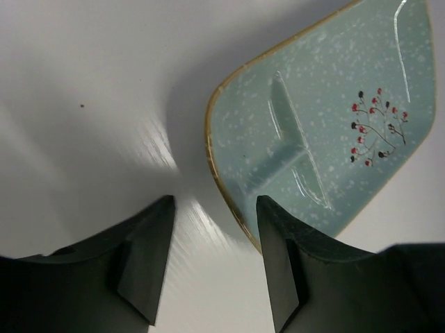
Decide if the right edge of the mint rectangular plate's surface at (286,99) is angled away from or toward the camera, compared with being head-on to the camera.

away

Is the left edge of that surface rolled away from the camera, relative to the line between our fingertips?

no

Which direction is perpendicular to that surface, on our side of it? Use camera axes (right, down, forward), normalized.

x=0.53, y=0.23, z=-0.81

